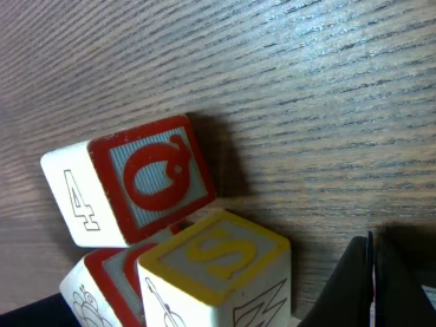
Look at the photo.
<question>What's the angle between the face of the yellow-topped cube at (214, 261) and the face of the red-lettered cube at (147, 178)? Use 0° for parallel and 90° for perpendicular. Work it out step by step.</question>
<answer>Normal (right, down, forward): [-0.05, -0.87, -0.49]
Other normal: [0.58, -0.08, -0.81]
Result: 64°.</answer>
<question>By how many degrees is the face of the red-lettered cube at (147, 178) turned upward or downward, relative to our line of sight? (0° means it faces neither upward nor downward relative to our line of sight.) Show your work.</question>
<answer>Normal (right, down, forward): [0.58, -0.08, -0.81]
Result: 4° up.</answer>
